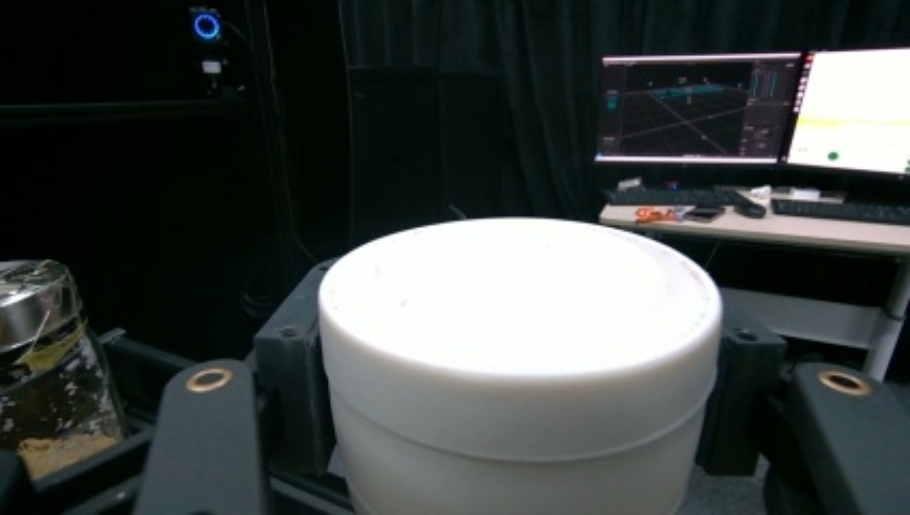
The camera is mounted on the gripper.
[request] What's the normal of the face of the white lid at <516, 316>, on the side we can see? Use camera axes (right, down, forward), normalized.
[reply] (-0.02, -0.91, -0.40)
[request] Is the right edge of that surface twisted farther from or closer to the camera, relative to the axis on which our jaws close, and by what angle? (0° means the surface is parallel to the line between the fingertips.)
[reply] Closer by 2 degrees.
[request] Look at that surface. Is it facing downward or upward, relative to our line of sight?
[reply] Up.
